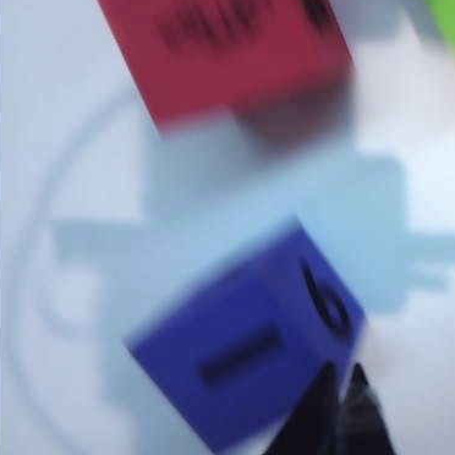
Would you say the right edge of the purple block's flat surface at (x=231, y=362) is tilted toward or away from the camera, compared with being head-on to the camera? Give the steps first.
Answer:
Normal (right, down, forward): x=-0.36, y=0.34, z=-0.87
Result: toward
